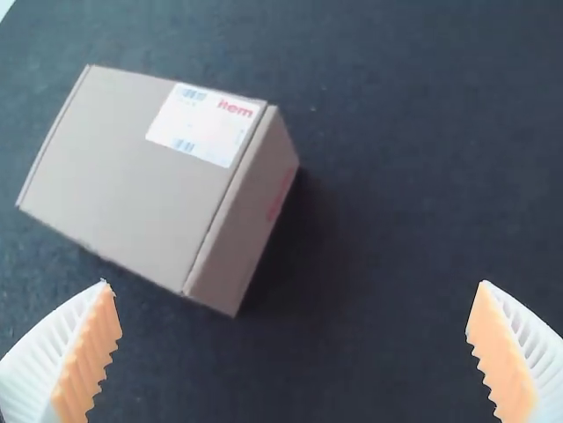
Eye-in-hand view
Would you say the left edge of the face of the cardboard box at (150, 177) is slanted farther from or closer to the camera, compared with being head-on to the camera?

Farther

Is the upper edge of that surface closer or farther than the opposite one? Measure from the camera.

Farther

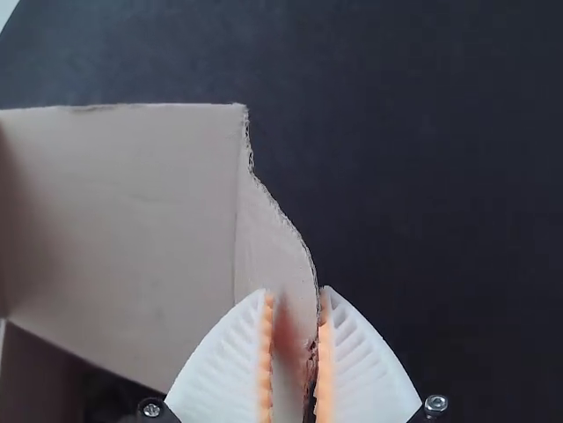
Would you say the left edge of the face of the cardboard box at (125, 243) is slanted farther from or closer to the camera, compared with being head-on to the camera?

Farther

